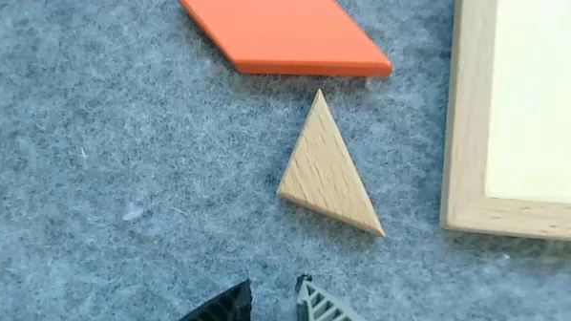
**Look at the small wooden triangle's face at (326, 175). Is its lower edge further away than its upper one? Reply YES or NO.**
NO

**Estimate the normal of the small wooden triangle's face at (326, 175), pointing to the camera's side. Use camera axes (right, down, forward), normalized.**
(-0.07, -0.24, -0.97)

